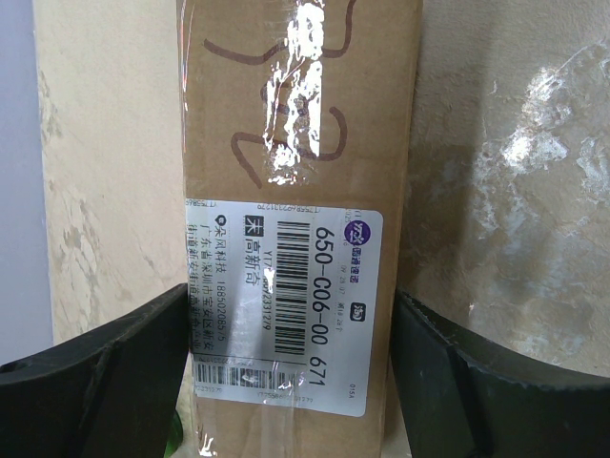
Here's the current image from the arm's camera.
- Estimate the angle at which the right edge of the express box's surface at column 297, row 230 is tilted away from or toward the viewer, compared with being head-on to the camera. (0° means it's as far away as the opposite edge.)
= Toward by 8 degrees.
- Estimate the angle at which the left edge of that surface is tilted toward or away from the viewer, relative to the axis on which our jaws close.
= Away by 6 degrees.
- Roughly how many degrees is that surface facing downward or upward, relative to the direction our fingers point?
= Up by 37 degrees.
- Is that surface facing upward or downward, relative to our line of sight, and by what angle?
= Down by 11 degrees.
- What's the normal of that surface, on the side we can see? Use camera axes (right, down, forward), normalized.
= (-0.11, 0.19, -0.98)
